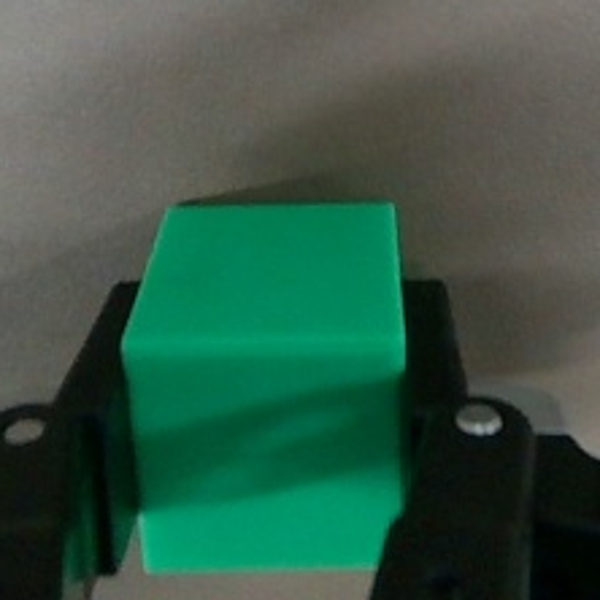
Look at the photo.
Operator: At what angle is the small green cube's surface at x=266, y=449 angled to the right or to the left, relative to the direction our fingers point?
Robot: 2 degrees left
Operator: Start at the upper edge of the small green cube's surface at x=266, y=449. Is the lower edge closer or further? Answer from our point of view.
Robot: Further
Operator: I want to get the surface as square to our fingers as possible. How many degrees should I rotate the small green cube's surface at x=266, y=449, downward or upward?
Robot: Turn it 5 degrees up
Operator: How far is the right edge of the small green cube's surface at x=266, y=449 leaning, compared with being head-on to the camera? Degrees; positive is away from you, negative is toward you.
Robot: -7
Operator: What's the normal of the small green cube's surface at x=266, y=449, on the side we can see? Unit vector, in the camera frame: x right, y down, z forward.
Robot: x=-0.07, y=0.50, z=-0.86
